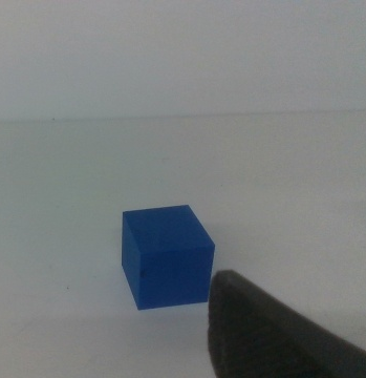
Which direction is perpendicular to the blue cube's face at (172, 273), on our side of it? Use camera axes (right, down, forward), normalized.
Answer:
x=0.28, y=0.55, z=-0.78
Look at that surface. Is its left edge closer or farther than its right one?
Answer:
closer
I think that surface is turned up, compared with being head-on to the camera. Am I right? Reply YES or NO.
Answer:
NO
